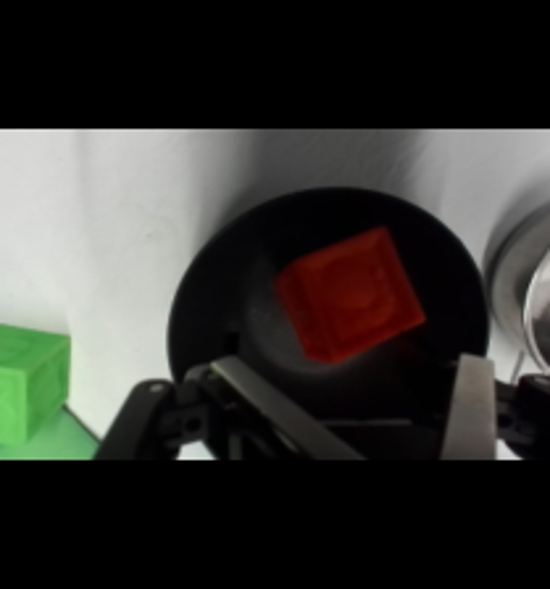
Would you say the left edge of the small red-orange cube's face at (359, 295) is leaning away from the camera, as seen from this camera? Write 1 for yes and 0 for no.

0

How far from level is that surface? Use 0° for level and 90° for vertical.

12 deg

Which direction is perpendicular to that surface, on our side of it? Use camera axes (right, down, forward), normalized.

(0.12, 0.06, -0.99)

